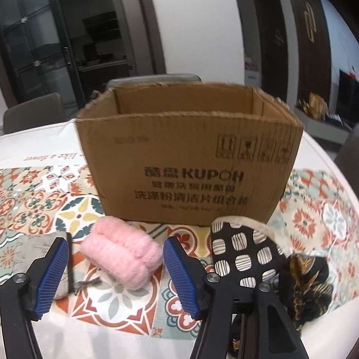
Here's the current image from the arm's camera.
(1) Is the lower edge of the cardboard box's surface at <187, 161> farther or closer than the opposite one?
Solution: Farther.
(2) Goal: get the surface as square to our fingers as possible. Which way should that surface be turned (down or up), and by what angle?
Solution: Turn it up by 31°.
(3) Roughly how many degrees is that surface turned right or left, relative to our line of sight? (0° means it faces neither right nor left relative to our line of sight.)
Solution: 0°.
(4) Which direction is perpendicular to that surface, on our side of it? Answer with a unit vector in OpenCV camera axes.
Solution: x=-0.05, y=0.64, z=-0.76
